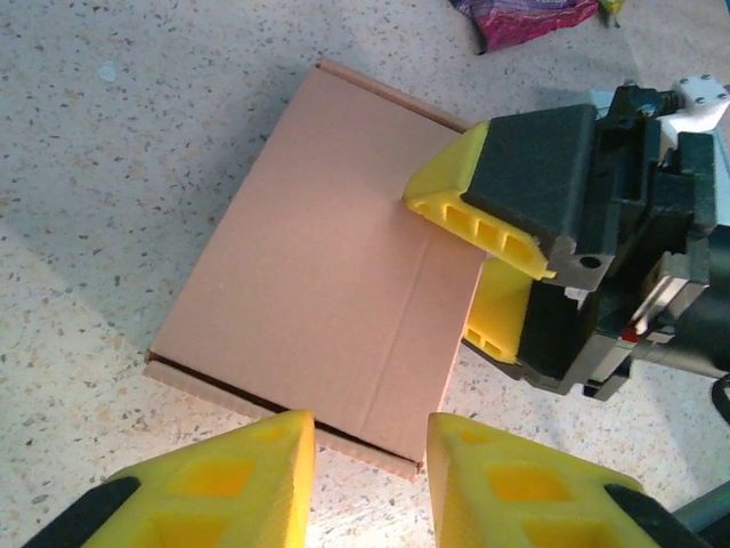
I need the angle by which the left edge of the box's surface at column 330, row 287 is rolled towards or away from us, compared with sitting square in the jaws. Towards us by 11°.
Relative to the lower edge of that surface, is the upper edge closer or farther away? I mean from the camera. Farther away.
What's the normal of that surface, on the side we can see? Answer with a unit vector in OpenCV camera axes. [0.17, -0.31, -0.93]
